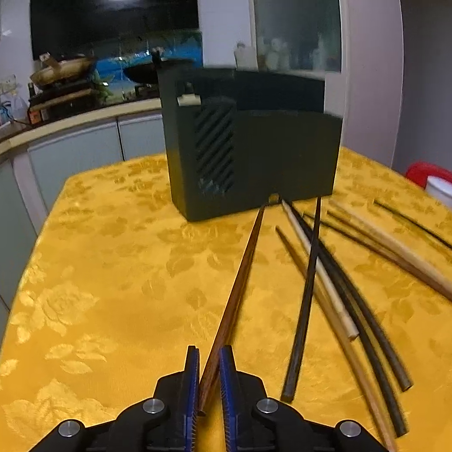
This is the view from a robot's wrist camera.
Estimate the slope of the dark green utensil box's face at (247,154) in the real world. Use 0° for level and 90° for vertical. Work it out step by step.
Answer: Normal (right, down, forward): (0.41, 0.47, -0.78)
Up: (-0.01, -0.86, -0.51)
Result: 89°
